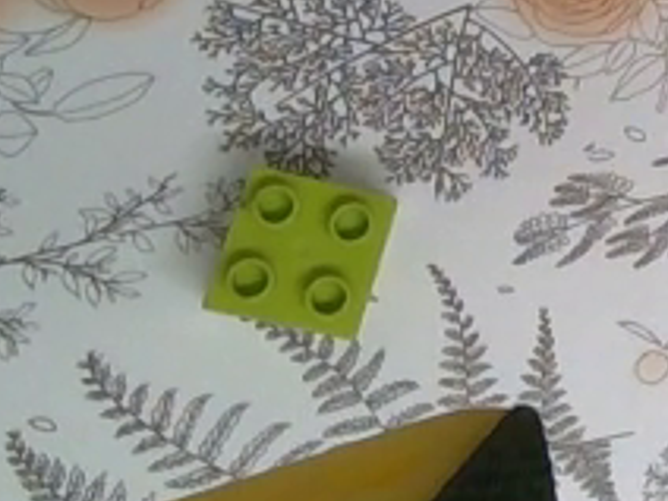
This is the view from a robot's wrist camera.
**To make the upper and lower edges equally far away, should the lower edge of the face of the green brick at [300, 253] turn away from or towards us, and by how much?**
Turn it away from us by 2°

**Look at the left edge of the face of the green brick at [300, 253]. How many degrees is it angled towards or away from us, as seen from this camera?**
Away from us by 3°

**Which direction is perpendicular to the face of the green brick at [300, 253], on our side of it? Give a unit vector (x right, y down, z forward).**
[-0.03, -0.04, -1.00]

